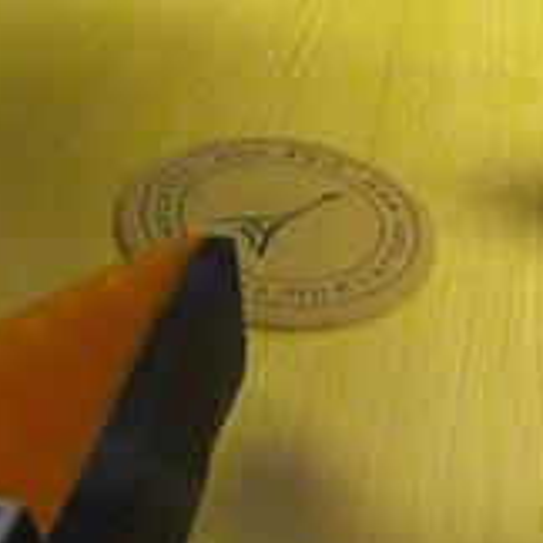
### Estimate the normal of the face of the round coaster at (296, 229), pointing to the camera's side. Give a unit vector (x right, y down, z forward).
[0.09, -0.69, -0.72]

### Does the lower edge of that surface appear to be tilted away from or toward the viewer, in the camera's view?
Toward

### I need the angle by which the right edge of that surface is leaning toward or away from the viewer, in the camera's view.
8° away

